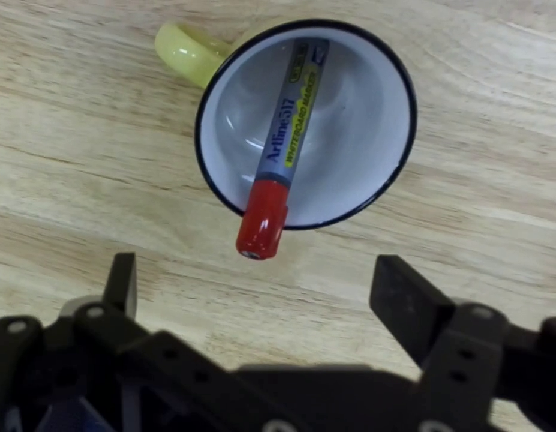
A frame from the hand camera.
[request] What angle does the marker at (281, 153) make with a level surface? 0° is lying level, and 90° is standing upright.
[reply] 47°
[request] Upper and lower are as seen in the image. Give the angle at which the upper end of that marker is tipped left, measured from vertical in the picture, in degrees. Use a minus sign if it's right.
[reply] -16
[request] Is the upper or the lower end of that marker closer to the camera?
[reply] lower
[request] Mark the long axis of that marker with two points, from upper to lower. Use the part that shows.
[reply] (313, 37) and (252, 258)
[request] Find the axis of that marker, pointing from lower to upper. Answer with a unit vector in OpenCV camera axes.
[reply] (0.23, -0.90, 0.36)
